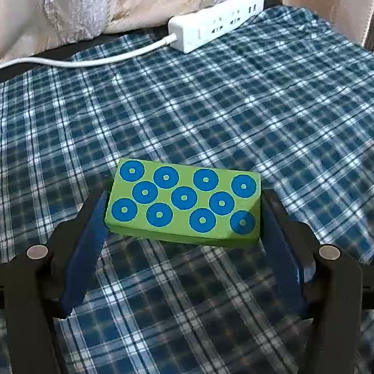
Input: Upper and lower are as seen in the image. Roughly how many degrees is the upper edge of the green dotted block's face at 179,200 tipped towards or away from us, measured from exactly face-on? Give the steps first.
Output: Normal (right, down, forward): [0.03, -0.43, -0.90]
Result: 23° away
